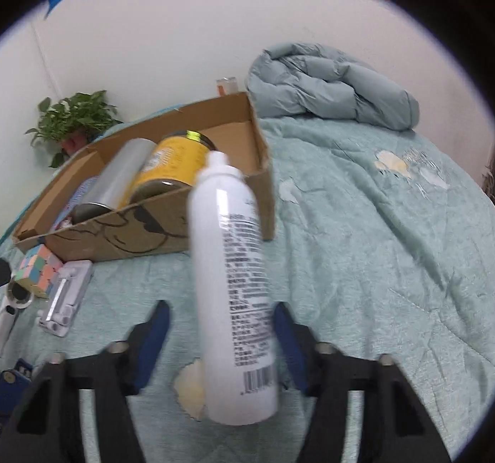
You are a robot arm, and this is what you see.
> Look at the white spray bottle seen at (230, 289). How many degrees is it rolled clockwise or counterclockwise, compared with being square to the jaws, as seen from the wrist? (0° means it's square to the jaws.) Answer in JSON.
{"direction": "counterclockwise", "degrees": 7}
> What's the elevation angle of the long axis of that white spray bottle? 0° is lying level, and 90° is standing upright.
24 degrees.
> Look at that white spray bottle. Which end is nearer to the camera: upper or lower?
Lower.
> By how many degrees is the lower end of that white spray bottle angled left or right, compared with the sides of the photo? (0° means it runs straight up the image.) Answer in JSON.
{"direction": "right", "degrees": 6}
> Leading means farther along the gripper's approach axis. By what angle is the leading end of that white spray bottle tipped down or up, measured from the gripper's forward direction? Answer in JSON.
{"direction": "up", "degrees": 57}
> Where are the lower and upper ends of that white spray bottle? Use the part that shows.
(244, 425) and (215, 151)
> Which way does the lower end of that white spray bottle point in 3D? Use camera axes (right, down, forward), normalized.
x=0.14, y=0.93, z=-0.35
